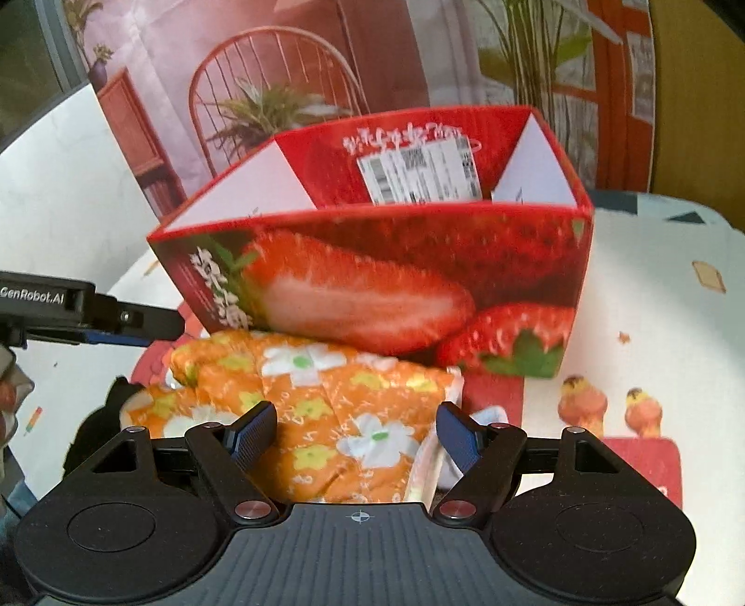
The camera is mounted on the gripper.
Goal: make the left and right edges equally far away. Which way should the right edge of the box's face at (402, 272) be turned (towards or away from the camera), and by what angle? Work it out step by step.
Normal (right, down, forward): (-0.29, 0.69, -0.66)
Result: Turn it away from the camera by 17°
